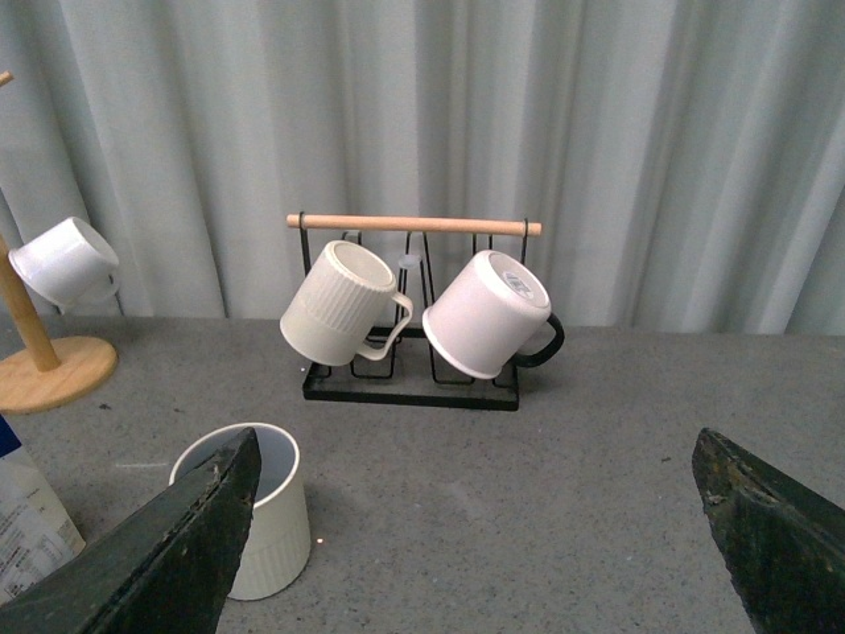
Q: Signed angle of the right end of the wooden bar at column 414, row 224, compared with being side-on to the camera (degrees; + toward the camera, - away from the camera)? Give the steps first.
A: Ends: right column 540, row 229; left column 287, row 220
Axis, left to right (right, down, forward): (1.00, 0.05, -0.08)
Result: 6
